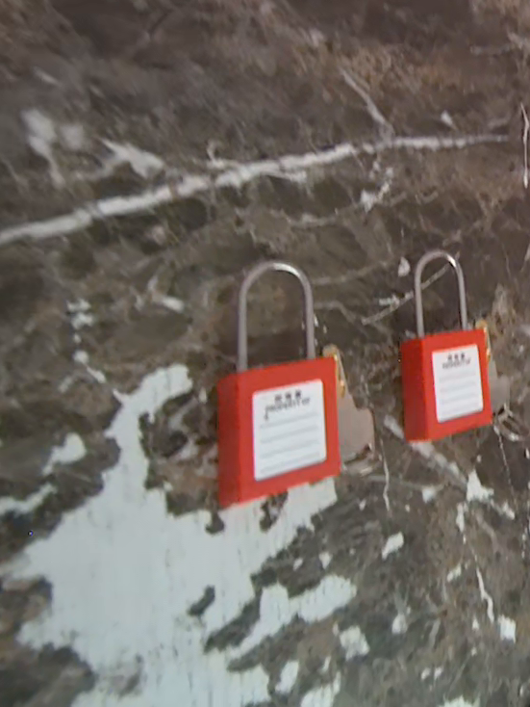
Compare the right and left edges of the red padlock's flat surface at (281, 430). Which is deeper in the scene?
The right edge.
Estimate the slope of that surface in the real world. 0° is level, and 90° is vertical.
0°.
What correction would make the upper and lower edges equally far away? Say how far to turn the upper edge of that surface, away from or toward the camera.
Turn it toward the camera by 3°.
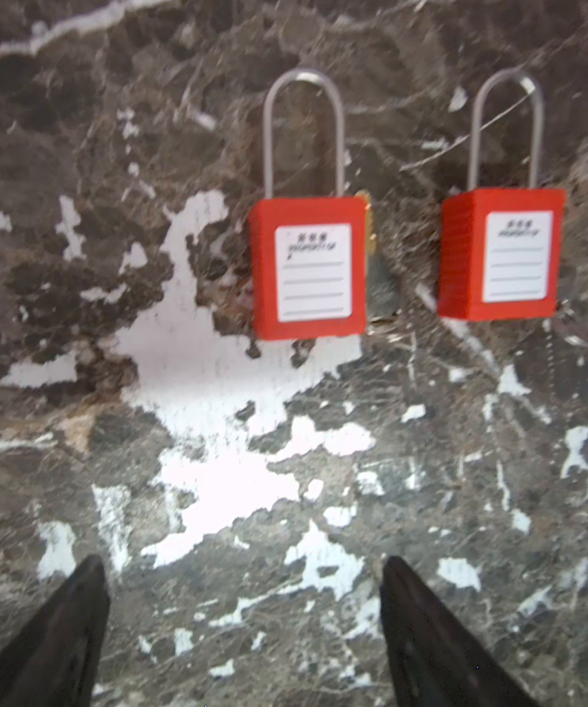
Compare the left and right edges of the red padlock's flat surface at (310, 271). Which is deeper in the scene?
The right edge.
